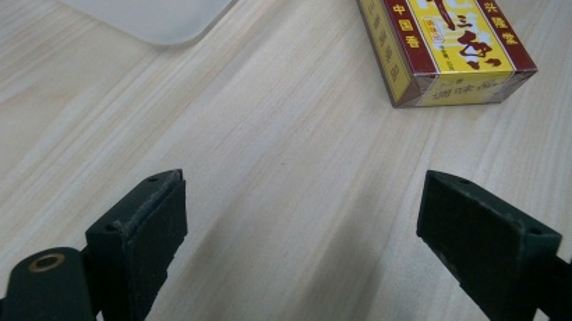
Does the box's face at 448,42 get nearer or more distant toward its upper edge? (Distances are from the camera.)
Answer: More distant
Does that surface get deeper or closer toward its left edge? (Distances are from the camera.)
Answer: Closer
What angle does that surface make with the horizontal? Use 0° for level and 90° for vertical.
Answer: 1 degree
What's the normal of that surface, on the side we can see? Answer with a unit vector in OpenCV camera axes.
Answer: x=0.07, y=-0.45, z=-0.89
